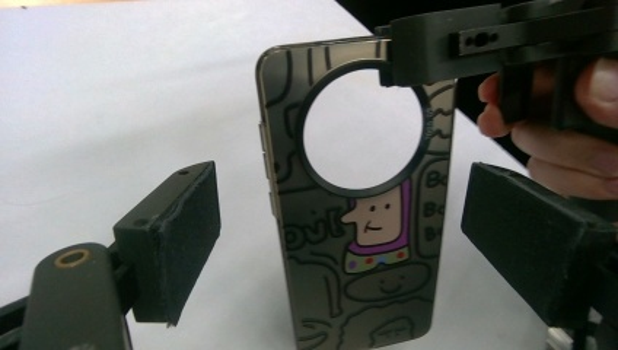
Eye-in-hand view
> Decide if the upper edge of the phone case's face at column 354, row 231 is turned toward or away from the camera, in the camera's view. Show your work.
Normal (right, down, forward): [0.16, 0.36, -0.92]
Result: Toward.
